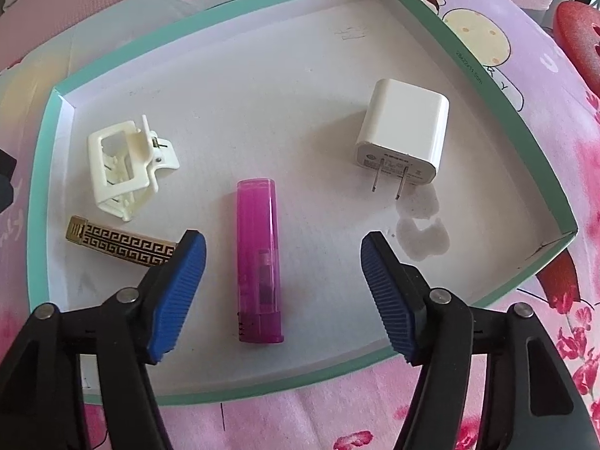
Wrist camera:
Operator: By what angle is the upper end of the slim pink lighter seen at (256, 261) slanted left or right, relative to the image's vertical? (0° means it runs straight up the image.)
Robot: left by 1 degree
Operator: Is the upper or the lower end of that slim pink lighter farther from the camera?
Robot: upper
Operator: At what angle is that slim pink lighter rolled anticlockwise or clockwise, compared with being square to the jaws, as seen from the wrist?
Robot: anticlockwise by 3 degrees
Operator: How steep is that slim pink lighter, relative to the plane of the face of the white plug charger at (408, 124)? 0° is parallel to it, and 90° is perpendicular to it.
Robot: 2 degrees
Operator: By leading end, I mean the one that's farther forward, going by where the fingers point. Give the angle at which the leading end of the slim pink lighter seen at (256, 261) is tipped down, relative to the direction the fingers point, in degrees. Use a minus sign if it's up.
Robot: -47
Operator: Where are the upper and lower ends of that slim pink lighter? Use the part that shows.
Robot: (256, 178) and (258, 343)
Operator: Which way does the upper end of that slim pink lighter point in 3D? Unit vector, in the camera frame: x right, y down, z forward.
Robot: x=-0.06, y=-0.96, z=0.26
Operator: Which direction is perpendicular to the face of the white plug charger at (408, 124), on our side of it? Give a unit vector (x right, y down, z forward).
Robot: x=-0.08, y=-0.22, z=-0.97
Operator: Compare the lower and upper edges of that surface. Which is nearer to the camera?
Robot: lower
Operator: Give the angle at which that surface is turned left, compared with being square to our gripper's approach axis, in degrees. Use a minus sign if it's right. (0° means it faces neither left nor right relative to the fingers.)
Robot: 11
